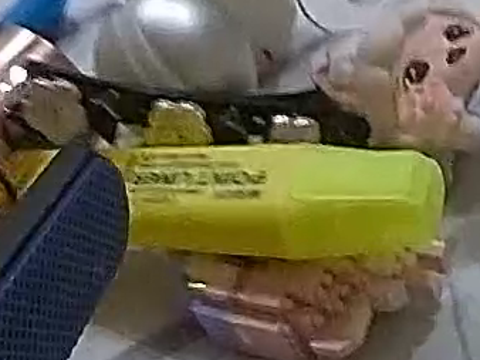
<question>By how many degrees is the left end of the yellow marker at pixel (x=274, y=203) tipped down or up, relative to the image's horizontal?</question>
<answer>Up by 2 degrees</answer>
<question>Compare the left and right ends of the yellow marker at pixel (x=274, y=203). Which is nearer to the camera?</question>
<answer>Right</answer>
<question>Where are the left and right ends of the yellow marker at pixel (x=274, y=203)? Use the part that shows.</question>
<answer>(x=104, y=193) and (x=444, y=206)</answer>
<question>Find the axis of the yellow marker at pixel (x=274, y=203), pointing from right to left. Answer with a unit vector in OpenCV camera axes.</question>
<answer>[-0.88, -0.02, 0.48]</answer>
